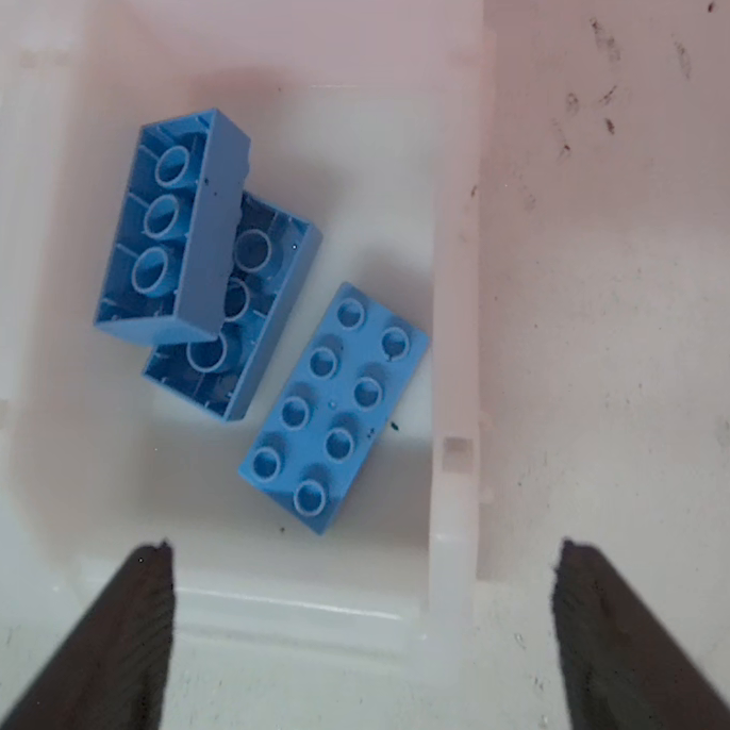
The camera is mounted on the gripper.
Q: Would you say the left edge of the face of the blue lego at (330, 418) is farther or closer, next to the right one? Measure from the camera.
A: farther
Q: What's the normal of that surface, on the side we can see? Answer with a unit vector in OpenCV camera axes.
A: (-0.13, -0.07, -0.99)
